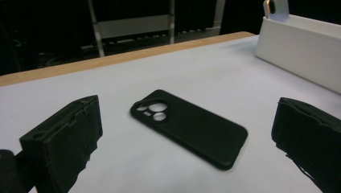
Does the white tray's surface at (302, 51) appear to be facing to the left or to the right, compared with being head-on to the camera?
Left
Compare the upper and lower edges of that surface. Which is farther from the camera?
Lower
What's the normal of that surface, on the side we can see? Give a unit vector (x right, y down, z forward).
(-0.85, 0.36, -0.38)
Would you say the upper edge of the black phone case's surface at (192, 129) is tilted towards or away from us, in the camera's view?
Away
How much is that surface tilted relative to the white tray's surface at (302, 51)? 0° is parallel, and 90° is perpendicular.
86 deg
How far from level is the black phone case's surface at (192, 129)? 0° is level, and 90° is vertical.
1 deg
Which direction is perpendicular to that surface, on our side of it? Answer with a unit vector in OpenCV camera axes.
(0.03, -0.79, -0.61)
